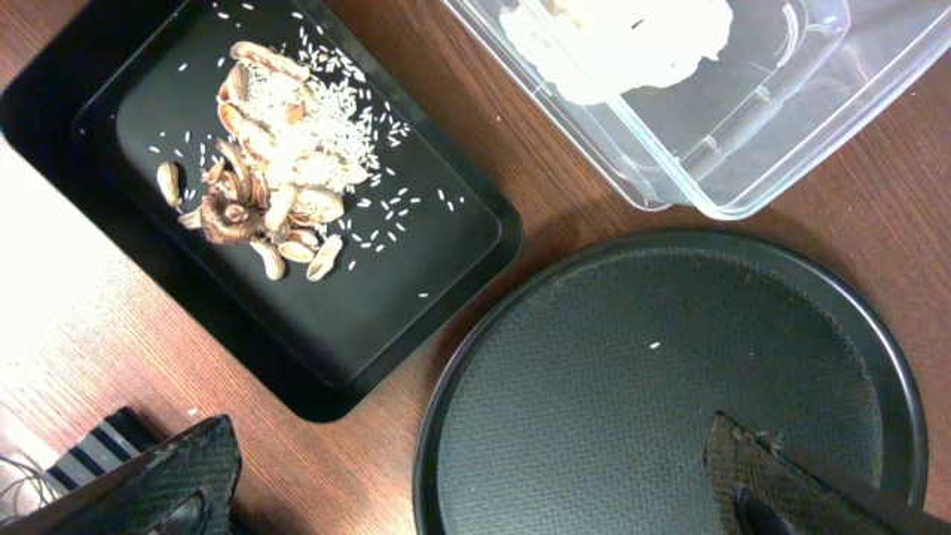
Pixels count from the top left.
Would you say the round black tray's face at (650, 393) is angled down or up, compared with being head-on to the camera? down
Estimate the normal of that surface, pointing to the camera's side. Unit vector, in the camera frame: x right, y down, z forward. x=0.03, y=0.12, z=-0.99
